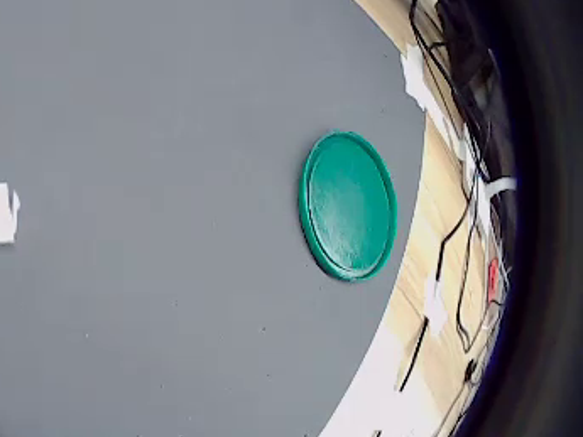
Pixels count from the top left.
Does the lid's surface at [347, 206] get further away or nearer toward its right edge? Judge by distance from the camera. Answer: Further away
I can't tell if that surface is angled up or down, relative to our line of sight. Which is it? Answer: Up
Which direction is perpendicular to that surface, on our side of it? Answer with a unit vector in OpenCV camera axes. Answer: [0.50, -0.20, -0.84]
